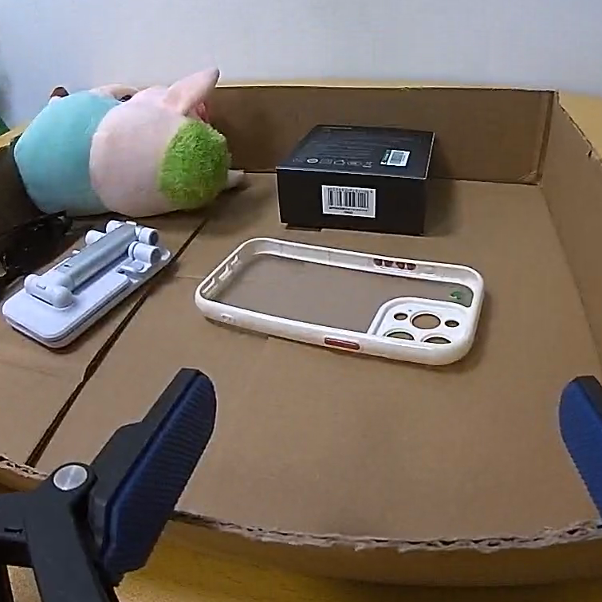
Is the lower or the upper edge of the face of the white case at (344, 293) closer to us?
The lower edge
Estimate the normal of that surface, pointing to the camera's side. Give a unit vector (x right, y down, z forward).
x=-0.10, y=-0.82, z=-0.57
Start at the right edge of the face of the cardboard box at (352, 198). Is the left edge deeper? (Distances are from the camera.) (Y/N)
Y
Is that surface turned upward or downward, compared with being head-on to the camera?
Downward
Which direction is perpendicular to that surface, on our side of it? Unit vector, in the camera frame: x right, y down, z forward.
x=-0.27, y=0.59, z=-0.76
